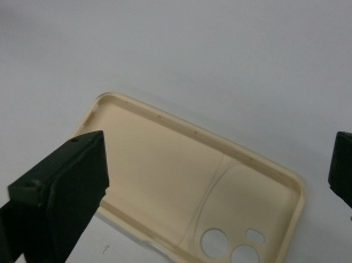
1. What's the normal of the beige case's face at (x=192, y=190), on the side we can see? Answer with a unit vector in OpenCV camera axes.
(-0.16, -0.36, -0.92)
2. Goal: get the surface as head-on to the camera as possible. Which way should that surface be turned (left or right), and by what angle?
Turn it right by 6 deg
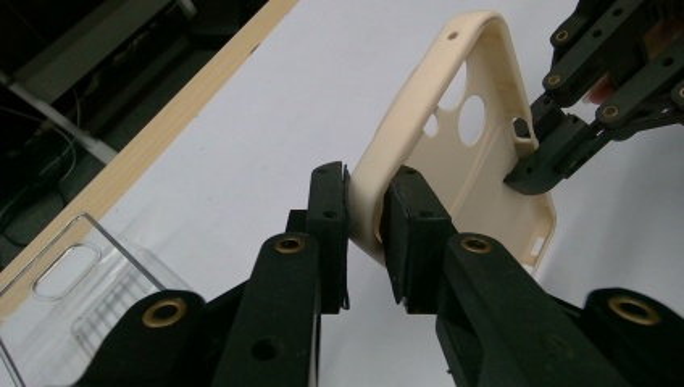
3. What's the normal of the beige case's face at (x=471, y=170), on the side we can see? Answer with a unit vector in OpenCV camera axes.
(0.57, 0.25, -0.79)
